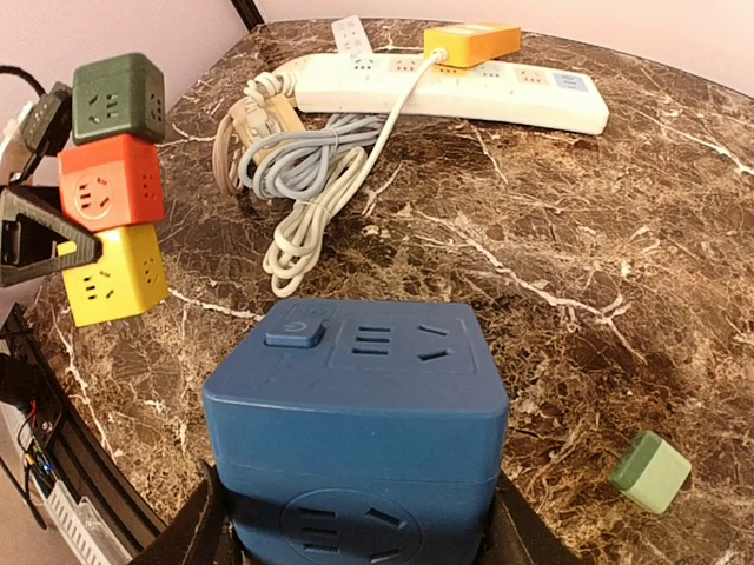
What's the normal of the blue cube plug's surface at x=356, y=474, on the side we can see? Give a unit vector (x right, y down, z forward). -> [-0.05, 0.23, -0.97]
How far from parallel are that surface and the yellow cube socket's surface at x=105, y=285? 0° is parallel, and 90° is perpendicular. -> 15 degrees.
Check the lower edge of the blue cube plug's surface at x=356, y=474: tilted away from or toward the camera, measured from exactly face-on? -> Away from the camera.
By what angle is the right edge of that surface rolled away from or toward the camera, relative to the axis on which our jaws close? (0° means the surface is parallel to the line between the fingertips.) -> Toward the camera by 4 degrees.
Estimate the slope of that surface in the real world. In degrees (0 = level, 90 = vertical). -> 42 degrees.
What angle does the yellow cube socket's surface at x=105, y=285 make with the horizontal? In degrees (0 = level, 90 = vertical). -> 47 degrees.
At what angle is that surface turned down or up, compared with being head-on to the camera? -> Down by 13 degrees.
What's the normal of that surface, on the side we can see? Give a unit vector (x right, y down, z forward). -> [0.20, 0.20, -0.96]
